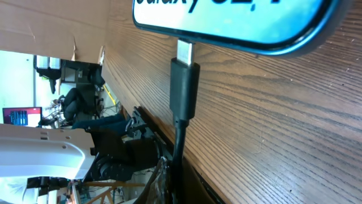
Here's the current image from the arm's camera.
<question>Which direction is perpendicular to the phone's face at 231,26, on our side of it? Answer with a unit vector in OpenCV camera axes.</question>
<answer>(-0.76, 0.13, -0.64)</answer>
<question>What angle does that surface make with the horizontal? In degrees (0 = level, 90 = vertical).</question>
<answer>8 degrees</answer>
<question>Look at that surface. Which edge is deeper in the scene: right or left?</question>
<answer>The left edge</answer>
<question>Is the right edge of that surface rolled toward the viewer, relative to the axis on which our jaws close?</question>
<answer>Yes</answer>
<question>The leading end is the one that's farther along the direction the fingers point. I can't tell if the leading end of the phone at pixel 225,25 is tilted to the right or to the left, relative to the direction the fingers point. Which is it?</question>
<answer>To the left</answer>
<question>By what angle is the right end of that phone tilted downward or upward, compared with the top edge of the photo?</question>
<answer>6 degrees downward</answer>
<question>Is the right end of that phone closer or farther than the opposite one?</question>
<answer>Closer</answer>
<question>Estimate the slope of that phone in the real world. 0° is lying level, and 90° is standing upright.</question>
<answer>4 degrees</answer>
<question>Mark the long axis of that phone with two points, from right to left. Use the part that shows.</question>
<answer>336,37 and 133,15</answer>
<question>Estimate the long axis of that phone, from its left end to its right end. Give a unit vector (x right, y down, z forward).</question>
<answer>(0.64, 0.37, -0.67)</answer>
